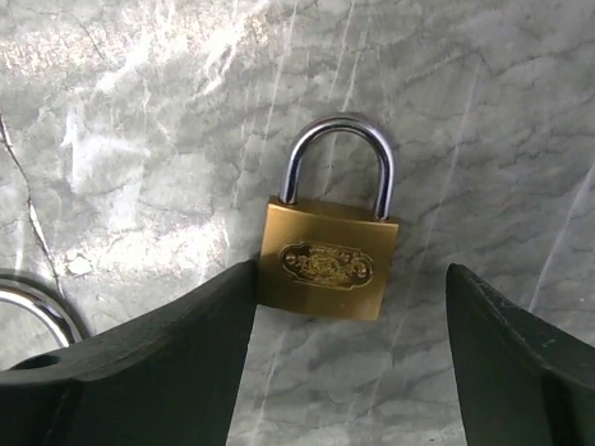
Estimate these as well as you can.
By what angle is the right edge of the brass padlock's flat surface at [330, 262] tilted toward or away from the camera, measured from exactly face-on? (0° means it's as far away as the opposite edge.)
4° toward the camera
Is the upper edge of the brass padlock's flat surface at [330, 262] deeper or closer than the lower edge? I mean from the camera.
closer
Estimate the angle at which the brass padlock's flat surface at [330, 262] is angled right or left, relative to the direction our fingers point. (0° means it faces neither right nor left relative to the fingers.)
1° right
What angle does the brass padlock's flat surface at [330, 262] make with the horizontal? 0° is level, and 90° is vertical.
2°
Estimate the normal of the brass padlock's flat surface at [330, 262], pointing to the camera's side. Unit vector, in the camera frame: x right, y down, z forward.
[-0.13, 0.31, -0.94]
